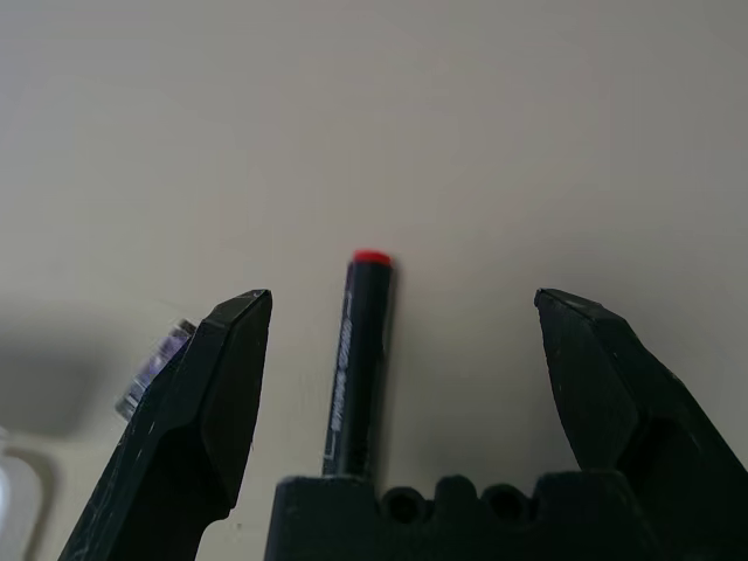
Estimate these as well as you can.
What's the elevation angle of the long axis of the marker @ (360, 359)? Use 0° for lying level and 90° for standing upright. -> 2°
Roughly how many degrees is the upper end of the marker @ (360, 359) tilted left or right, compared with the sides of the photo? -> Right by 6°
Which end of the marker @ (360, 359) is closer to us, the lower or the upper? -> The lower end
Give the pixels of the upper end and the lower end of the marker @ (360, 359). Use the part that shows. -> (370, 250) and (348, 477)
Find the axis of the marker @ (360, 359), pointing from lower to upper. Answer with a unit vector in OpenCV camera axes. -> (0.09, -0.93, 0.36)
